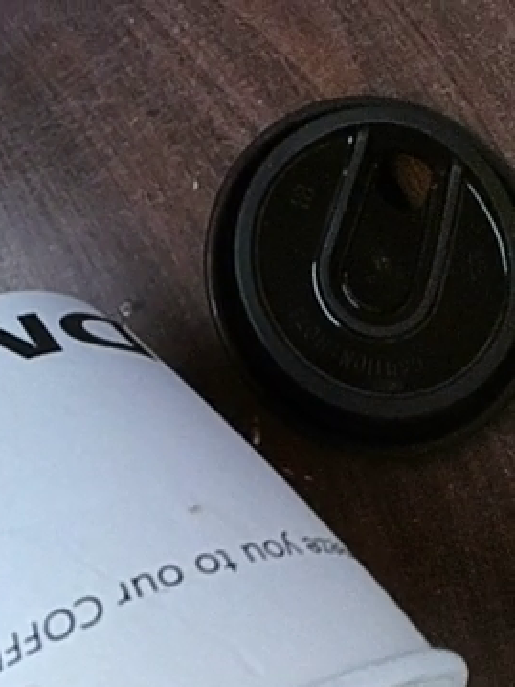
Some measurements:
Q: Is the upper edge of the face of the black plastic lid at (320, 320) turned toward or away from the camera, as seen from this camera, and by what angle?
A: Away by 5 deg
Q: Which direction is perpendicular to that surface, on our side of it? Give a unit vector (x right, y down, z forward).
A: [-0.09, -0.06, -0.99]
